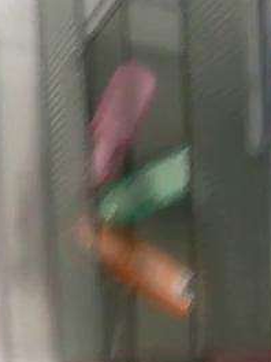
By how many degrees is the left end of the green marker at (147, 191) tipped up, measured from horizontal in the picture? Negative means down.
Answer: -30
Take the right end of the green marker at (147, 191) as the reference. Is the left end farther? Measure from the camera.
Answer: no
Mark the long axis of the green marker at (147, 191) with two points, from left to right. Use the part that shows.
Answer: (100, 218) and (196, 162)
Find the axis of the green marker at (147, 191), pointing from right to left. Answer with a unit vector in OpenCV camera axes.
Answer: [-0.79, 0.44, -0.43]
